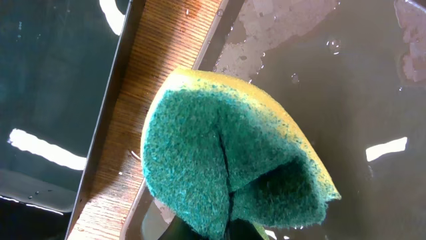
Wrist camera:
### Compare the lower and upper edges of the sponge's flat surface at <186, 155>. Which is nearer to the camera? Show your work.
Normal (right, down, forward): x=0.04, y=0.11, z=-0.99
Result: Upper

